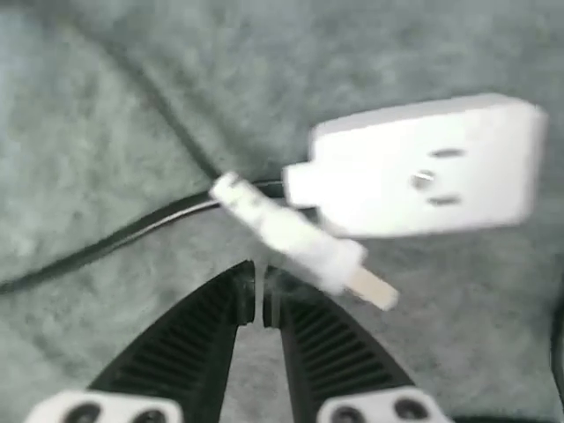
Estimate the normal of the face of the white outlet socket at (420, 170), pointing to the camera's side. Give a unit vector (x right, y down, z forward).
x=0.00, y=0.33, z=-0.94
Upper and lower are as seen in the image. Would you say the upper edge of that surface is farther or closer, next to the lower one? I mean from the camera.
closer
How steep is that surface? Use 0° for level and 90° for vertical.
3°
